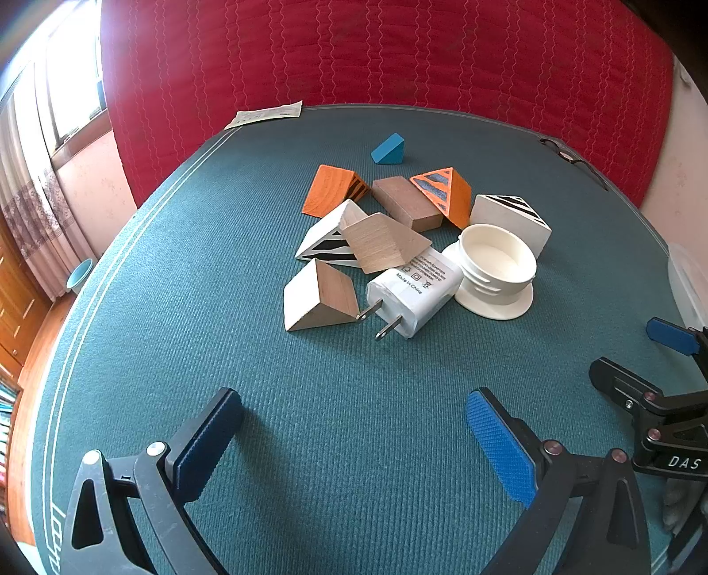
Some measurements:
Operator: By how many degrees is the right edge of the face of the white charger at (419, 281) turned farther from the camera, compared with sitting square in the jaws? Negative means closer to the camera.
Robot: 2
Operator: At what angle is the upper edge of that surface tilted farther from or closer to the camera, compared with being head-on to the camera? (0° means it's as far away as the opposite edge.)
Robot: 41° farther
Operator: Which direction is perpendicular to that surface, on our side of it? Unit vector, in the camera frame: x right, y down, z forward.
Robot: x=0.04, y=-0.63, z=-0.78
